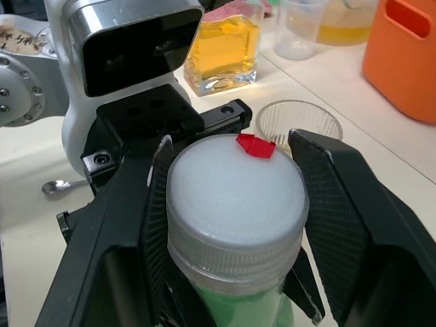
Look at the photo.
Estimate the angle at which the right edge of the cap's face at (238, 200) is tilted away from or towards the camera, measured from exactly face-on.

Away from the camera by 6°

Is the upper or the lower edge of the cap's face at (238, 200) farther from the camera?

The upper edge

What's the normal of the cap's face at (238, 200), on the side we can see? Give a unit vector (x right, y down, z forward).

(0.03, -0.65, -0.76)

